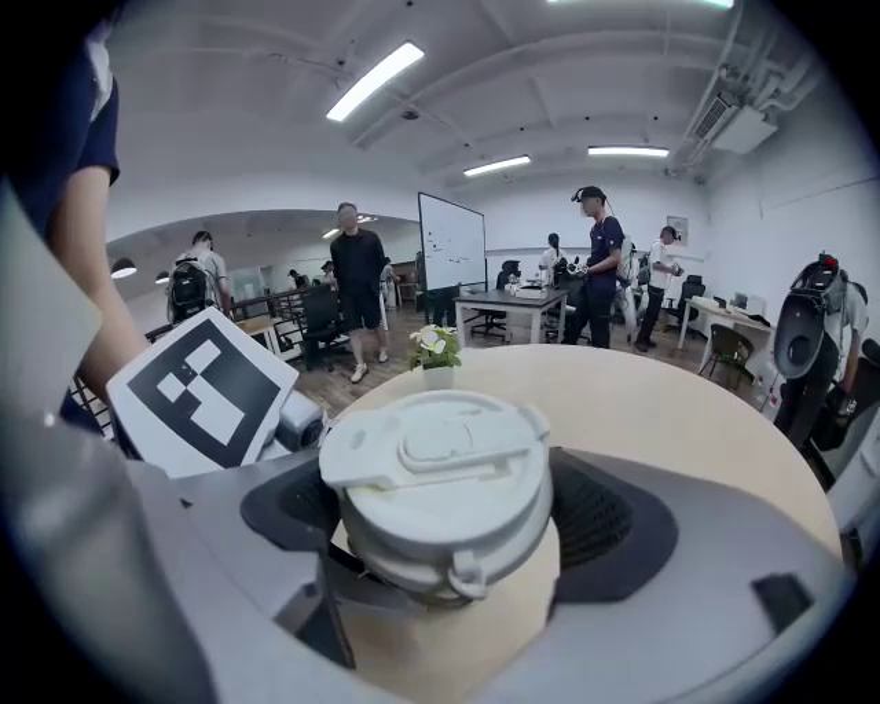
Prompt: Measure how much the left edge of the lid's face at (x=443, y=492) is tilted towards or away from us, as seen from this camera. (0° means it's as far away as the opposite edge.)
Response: away by 2°

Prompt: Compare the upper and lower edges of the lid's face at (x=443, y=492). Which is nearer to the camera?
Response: lower

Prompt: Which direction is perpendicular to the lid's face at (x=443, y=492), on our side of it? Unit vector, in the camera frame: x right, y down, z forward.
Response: (-0.04, -0.77, -0.64)

